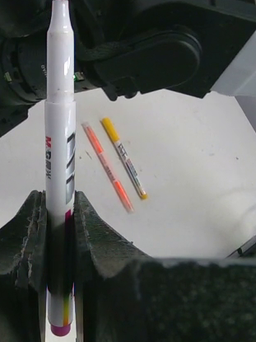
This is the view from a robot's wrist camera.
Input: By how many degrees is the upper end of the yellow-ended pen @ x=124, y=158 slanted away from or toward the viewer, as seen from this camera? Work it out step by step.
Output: Ends: upper x=104, y=118; lower x=145, y=199
Axis, lower to upper (right, down, forward): (-0.44, -0.90, 0.07)
Result: 6° away from the viewer
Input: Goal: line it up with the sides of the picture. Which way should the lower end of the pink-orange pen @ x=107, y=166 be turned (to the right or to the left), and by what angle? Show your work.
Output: Ends: lower x=131, y=212; upper x=84, y=122
Result: turn it 28° to the left
